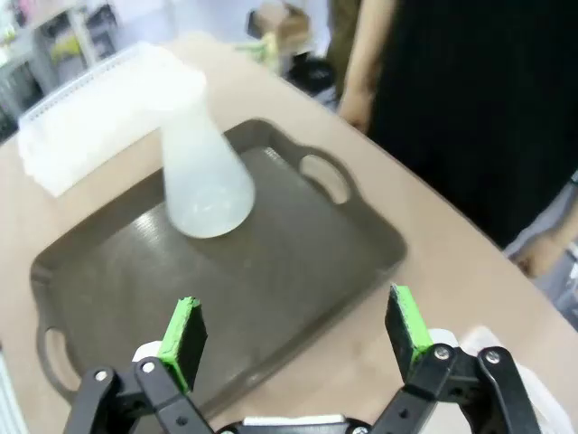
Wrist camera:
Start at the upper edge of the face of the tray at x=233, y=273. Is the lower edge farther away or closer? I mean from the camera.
closer

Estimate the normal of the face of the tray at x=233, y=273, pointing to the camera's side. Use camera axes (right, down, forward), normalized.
(-0.04, -0.55, -0.83)

